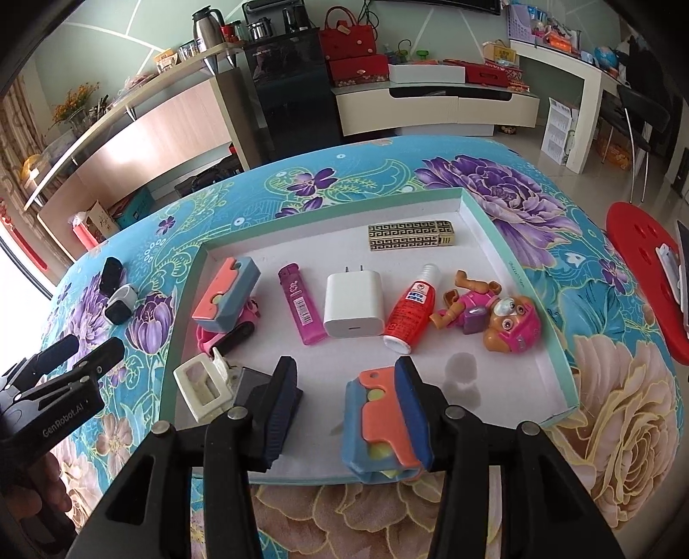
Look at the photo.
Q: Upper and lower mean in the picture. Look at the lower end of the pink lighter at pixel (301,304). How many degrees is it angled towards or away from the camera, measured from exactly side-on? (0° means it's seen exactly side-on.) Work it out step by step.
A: Ends: lower (316,342); upper (286,265)
Axis, upper to lower (right, down, forward): x=0.38, y=0.69, z=-0.62
Result: 38° towards
